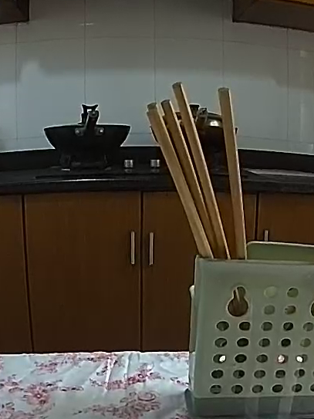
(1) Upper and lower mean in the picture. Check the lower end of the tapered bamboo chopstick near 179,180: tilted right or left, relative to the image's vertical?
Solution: Right.
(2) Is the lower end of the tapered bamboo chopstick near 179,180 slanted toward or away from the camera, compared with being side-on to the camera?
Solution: Away from the camera.
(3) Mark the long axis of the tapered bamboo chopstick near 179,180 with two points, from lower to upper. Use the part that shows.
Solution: 207,258 and 149,103
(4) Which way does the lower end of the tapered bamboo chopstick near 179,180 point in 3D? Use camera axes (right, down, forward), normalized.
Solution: [0.34, 0.84, 0.44]
